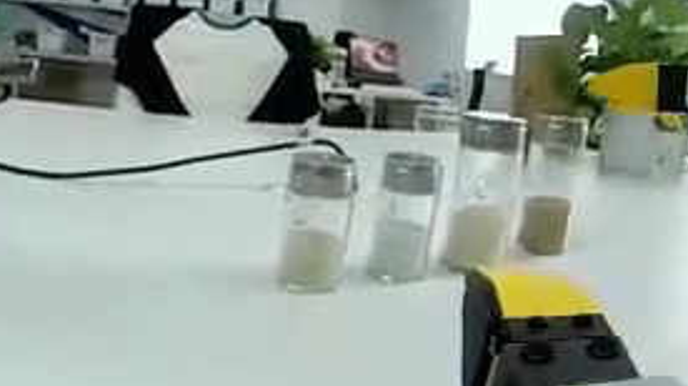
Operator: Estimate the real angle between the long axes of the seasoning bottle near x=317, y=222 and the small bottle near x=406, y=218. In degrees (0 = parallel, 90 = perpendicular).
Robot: 1 deg
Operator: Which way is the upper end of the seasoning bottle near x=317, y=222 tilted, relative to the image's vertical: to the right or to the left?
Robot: right
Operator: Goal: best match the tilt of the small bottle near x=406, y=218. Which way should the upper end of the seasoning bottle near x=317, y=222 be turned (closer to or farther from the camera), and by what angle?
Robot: 0 deg
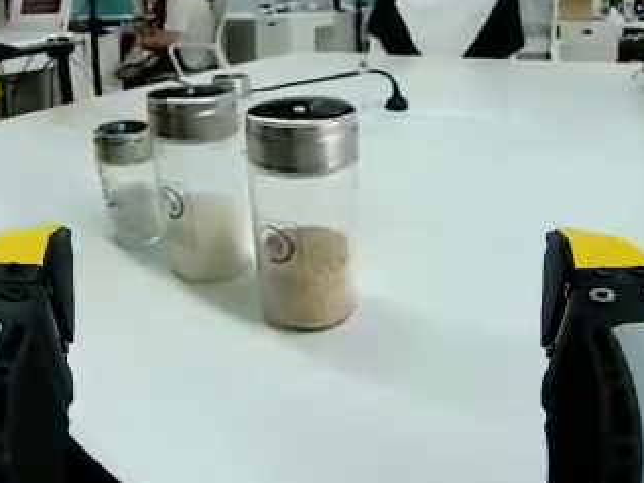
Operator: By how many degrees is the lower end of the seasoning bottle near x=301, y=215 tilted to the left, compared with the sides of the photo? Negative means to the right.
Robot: -2
